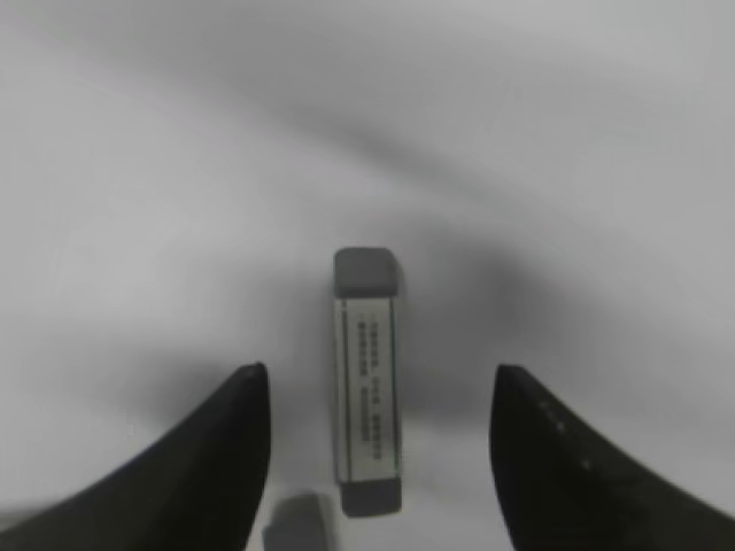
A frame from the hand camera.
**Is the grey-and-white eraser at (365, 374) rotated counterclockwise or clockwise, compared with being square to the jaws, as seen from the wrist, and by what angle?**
2° counterclockwise

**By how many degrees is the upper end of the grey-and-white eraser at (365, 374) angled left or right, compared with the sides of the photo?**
1° left

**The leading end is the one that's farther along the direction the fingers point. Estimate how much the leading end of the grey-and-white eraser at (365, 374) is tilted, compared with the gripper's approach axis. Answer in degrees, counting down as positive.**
-69

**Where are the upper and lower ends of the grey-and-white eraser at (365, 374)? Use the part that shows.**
(363, 248) and (368, 516)

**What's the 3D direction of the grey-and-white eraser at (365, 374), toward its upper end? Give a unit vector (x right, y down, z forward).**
(-0.02, -1.00, -0.04)

